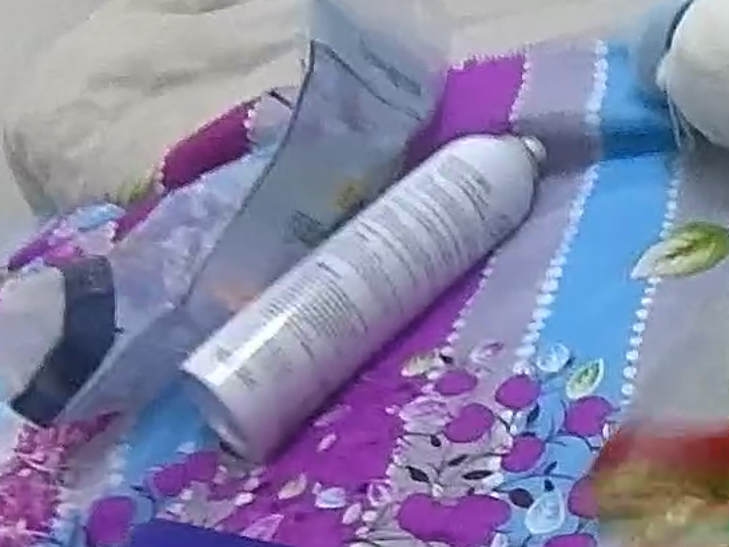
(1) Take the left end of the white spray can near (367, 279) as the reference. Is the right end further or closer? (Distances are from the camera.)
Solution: Further
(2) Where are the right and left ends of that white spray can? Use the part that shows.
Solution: (533, 139) and (210, 428)
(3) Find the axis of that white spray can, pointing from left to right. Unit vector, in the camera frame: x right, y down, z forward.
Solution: (0.69, -0.59, 0.42)
